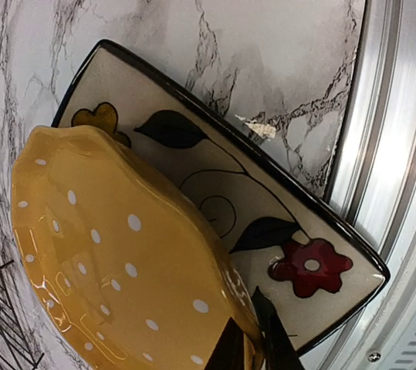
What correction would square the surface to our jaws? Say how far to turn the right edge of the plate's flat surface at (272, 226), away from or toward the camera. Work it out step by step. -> Normal (right, down, forward): (-0.32, 0.23, -0.92)
Line between the fingertips: (0.98, -0.02, -0.18)
Result: turn it away from the camera by 9°
